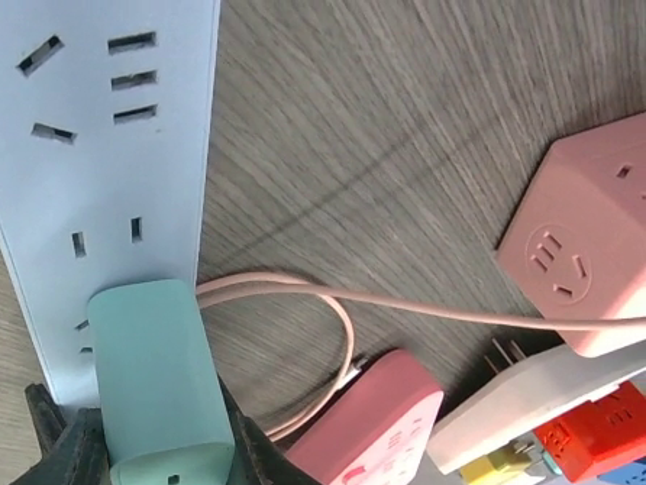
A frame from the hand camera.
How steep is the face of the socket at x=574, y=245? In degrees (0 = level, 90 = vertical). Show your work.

Normal (right, down, forward): (-0.90, 0.26, -0.35)
Up: (0.44, 0.67, -0.60)
Result: 89 degrees

